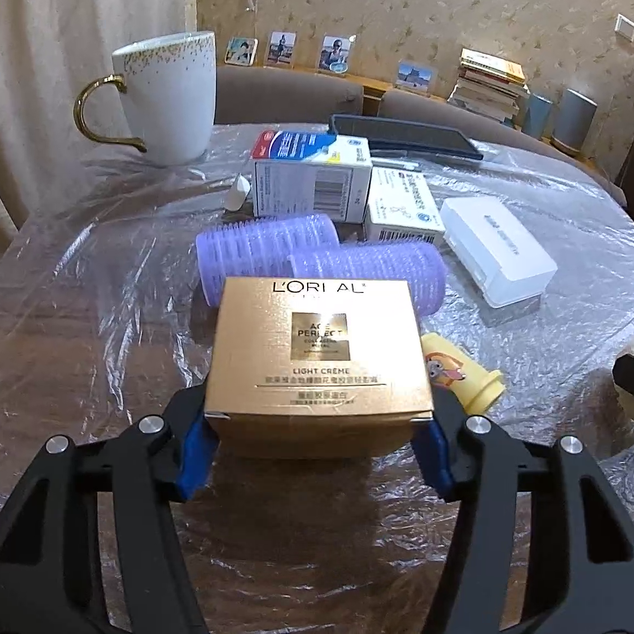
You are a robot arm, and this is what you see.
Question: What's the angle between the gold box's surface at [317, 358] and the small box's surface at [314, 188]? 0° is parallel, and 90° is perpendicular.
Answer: 83°.

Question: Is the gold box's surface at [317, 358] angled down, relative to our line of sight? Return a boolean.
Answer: False

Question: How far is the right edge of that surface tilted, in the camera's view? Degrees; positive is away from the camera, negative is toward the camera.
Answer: 4

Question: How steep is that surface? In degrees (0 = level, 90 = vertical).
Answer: 3°.

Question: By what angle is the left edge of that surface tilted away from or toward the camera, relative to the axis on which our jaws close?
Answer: 2° toward the camera.

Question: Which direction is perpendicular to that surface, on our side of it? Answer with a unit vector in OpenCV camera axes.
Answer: [0.07, -0.54, -0.84]

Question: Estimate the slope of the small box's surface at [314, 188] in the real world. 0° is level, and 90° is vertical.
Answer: 87°.

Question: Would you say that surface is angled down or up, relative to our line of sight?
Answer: Down.

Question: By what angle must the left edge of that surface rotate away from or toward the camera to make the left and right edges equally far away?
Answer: Turn it 2° toward the camera.

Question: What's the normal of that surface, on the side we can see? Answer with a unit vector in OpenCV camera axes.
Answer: [-0.03, 0.77, -0.63]

